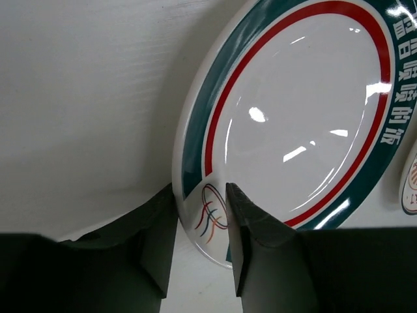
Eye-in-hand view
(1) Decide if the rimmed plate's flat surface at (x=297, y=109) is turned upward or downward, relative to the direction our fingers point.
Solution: Upward.
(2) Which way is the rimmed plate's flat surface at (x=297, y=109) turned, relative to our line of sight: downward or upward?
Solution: Downward.
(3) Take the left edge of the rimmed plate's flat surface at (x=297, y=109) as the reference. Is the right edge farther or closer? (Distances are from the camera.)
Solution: Farther.
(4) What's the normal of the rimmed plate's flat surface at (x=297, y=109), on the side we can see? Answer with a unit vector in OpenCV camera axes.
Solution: x=0.43, y=0.43, z=-0.79
